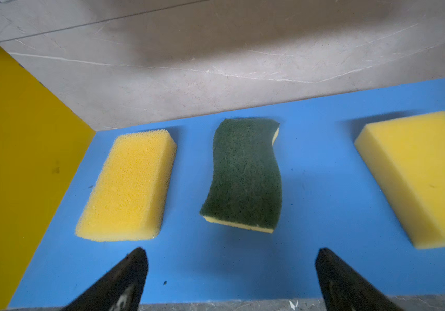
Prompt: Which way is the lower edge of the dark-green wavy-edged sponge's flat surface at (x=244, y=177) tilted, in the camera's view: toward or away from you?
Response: toward me

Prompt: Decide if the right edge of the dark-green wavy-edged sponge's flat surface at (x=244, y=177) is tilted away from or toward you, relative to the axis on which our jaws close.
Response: toward me

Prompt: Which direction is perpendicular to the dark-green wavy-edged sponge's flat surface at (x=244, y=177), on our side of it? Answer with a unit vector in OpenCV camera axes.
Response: [-0.21, -0.54, -0.82]

